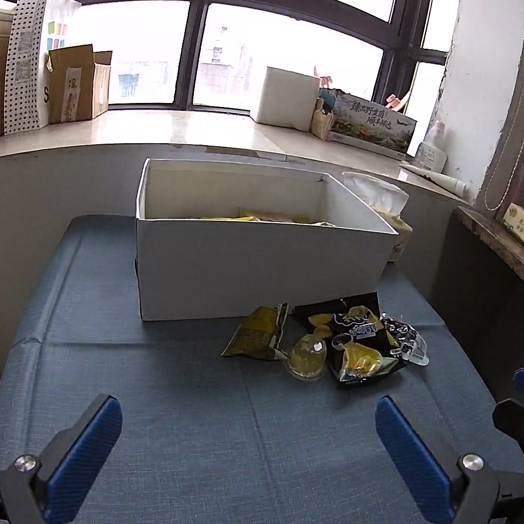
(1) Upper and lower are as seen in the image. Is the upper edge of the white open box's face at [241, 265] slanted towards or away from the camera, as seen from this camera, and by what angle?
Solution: Towards by 35 degrees
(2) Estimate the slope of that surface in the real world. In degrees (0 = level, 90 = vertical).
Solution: 90 degrees
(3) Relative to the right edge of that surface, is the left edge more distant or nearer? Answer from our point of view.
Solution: Nearer
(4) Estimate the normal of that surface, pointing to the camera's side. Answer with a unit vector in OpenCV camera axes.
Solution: x=0.26, y=0.56, z=-0.79
